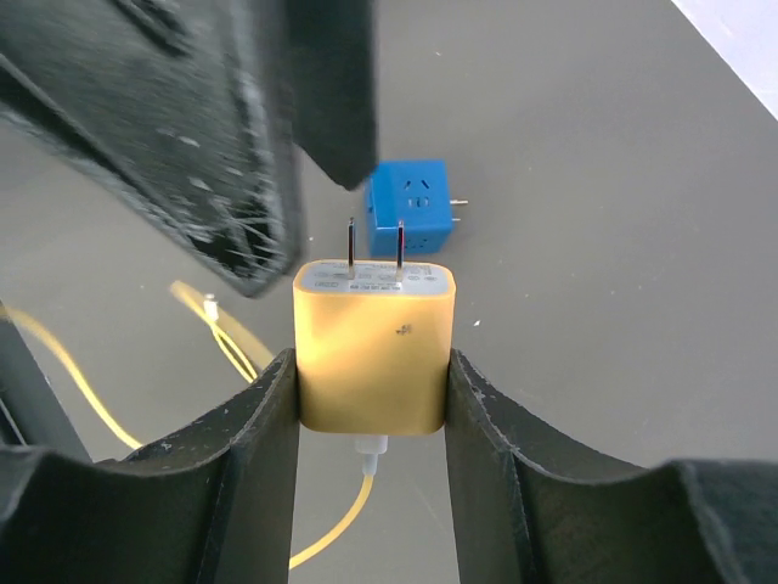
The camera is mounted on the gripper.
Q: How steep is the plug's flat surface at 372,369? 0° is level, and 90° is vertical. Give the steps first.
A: Normal (right, down, forward): [0.01, 0.35, -0.94]
Up: [0.12, -0.24, -0.96]
Result: 35°
